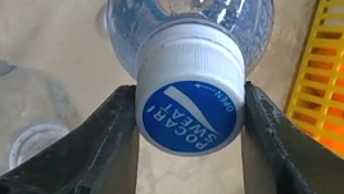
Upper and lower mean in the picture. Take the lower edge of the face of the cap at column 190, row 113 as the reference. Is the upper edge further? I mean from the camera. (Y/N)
N

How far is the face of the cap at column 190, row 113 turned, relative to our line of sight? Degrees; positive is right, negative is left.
4

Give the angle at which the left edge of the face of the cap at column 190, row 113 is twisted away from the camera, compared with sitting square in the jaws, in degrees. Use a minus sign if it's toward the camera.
-4

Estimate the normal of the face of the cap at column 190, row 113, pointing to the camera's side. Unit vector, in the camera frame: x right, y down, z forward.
(0.02, 0.56, -0.83)

